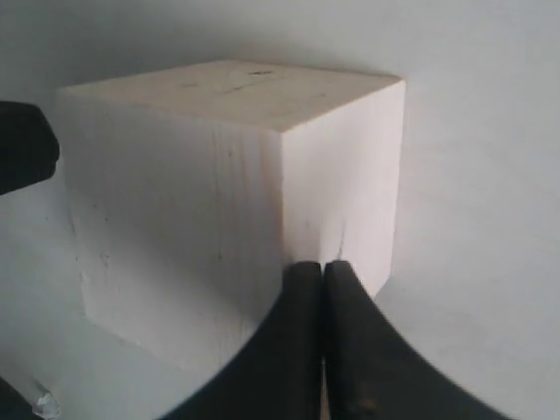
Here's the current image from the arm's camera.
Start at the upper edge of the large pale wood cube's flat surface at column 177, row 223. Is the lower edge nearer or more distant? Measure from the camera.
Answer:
More distant
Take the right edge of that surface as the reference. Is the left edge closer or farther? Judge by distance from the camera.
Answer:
Farther
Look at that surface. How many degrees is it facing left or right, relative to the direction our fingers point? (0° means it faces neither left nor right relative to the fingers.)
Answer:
31 deg left
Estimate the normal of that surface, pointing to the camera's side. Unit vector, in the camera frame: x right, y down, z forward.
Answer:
[-0.56, 0.31, -0.77]
